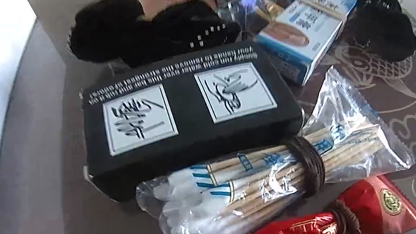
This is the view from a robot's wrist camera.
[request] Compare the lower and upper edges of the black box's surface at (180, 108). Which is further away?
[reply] Upper.
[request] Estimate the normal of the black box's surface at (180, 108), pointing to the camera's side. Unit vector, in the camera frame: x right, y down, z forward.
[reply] x=-0.03, y=-0.59, z=-0.81
